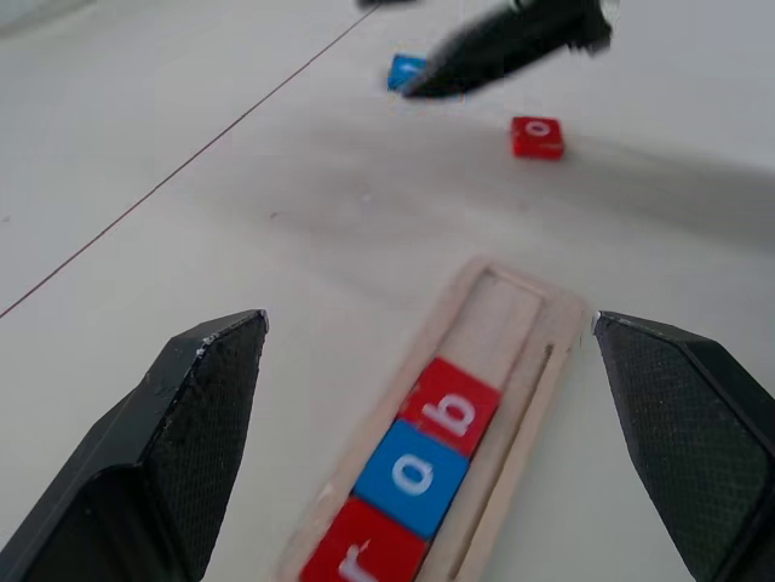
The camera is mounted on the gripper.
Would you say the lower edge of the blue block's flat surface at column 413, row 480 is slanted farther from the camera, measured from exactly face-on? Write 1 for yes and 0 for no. 0
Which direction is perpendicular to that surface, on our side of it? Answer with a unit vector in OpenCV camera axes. [0.05, -0.61, -0.79]
